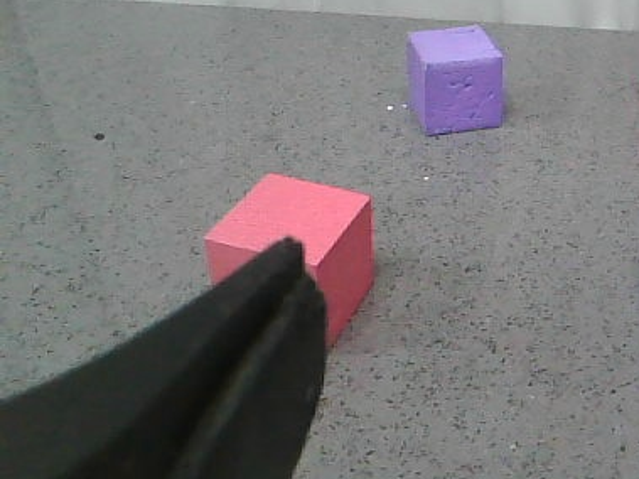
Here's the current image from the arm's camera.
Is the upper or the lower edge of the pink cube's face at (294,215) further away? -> The upper edge
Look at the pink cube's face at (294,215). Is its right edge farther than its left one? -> No
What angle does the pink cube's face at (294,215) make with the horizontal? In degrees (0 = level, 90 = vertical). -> 1°
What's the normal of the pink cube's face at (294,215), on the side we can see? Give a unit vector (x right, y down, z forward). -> [-0.07, -0.78, -0.62]
